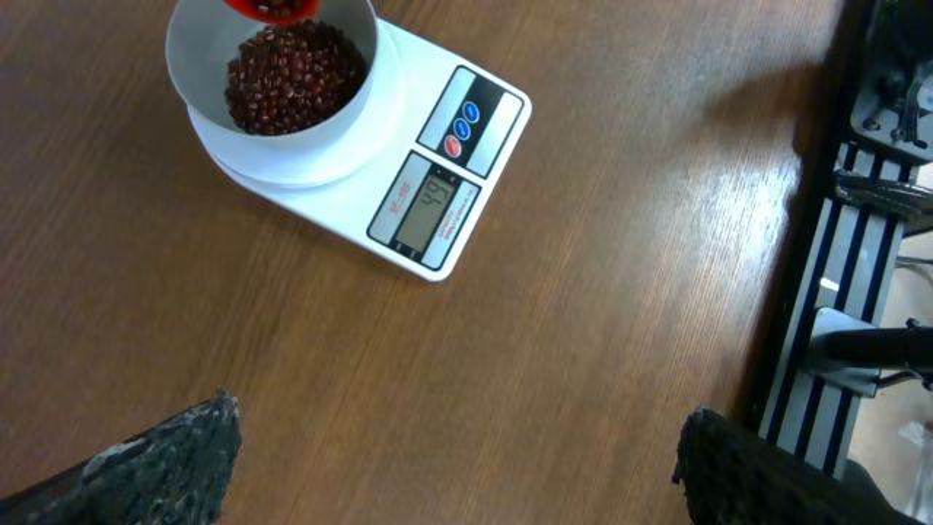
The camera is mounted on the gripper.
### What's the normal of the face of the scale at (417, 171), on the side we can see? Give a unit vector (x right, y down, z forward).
x=0.14, y=-0.12, z=-0.98

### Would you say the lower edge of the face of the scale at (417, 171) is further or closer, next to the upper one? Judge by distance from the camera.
closer

